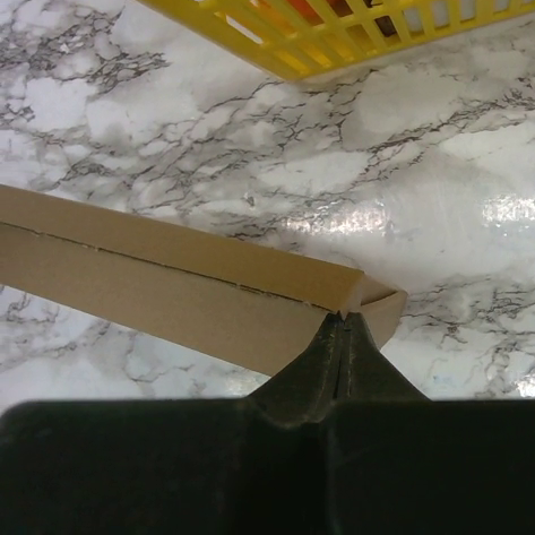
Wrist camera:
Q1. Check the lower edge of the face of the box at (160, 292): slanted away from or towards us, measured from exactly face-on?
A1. away

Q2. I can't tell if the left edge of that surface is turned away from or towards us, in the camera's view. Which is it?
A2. away

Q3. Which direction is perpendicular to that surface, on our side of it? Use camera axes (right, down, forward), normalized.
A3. (-0.49, 0.22, -0.84)

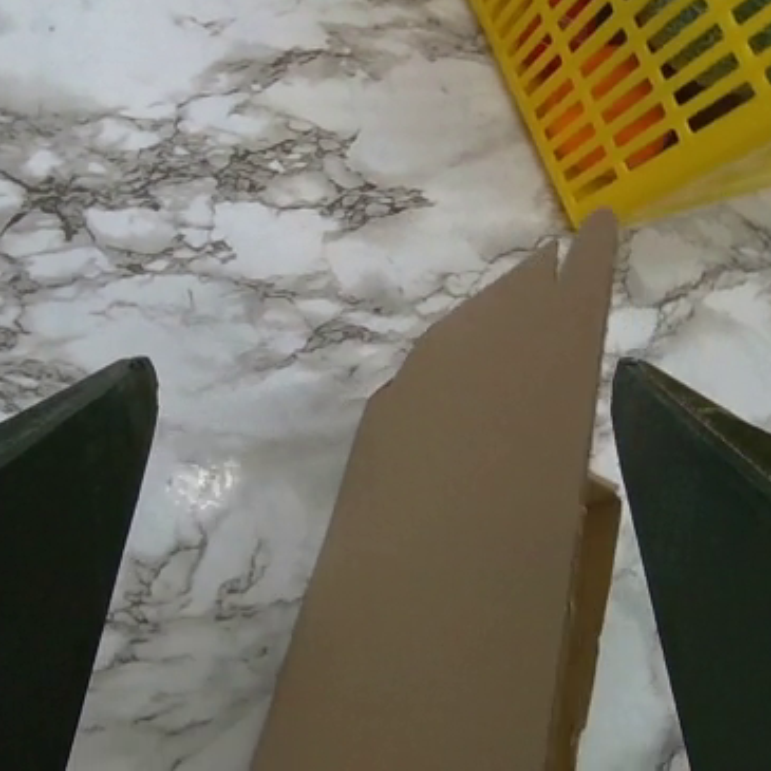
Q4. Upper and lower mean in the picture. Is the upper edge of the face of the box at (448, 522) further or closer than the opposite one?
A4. further

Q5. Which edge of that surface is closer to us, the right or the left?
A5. right

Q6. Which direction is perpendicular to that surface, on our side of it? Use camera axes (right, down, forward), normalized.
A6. (-0.86, -0.41, -0.30)

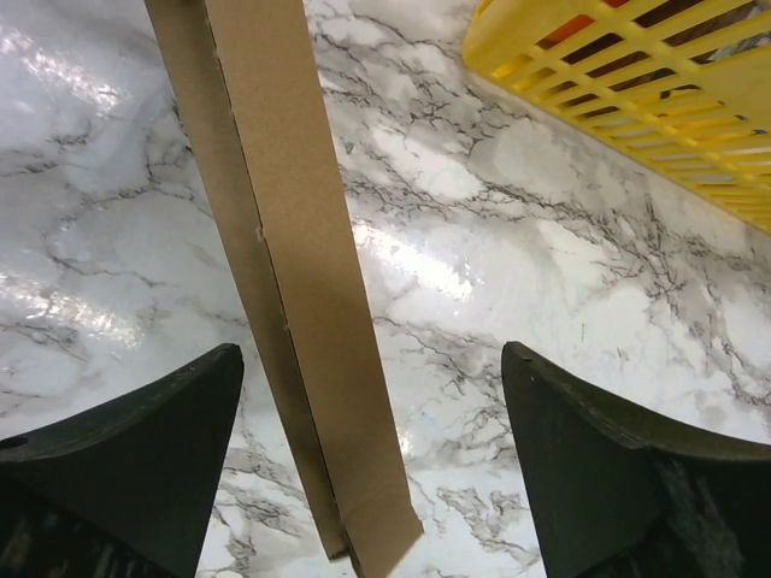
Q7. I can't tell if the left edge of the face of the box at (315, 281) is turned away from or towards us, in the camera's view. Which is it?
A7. towards

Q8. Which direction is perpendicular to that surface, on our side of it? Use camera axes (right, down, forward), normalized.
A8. (0.59, 0.05, -0.81)

